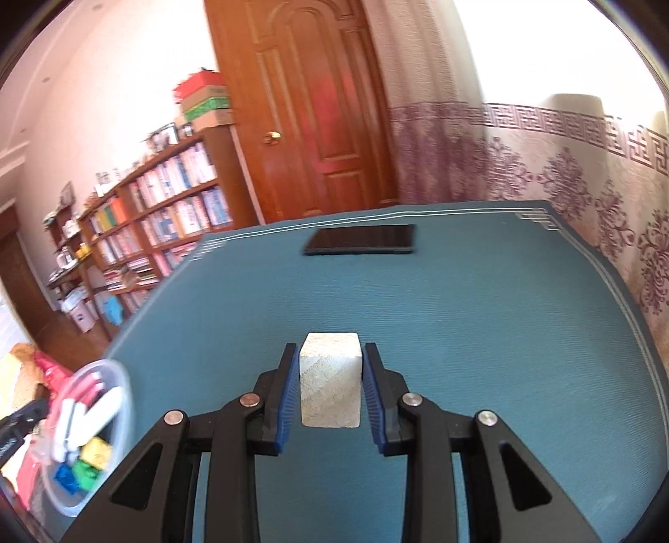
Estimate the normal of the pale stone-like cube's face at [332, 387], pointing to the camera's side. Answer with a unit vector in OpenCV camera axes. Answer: [-0.04, 0.06, -1.00]
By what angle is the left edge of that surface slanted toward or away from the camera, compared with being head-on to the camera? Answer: Away from the camera by 3°
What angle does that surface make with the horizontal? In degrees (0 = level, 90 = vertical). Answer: 60°
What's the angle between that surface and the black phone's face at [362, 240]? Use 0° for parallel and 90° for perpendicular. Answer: 59°
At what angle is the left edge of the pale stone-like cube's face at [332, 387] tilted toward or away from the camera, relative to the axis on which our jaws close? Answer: Away from the camera by 4°
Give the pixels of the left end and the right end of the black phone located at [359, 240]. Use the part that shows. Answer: [302, 243] and [415, 239]
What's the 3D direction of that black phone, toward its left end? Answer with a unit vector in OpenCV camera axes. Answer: [-0.93, 0.00, 0.37]
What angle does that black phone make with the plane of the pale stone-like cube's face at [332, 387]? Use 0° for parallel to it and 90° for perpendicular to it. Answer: 19°
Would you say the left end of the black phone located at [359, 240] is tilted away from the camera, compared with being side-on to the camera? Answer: Yes
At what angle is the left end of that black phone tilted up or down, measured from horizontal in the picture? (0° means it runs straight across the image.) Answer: Down by 2°
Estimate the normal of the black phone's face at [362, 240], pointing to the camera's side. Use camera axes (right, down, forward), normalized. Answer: [-0.22, -0.81, -0.55]
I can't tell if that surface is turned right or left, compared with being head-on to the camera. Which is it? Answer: Left
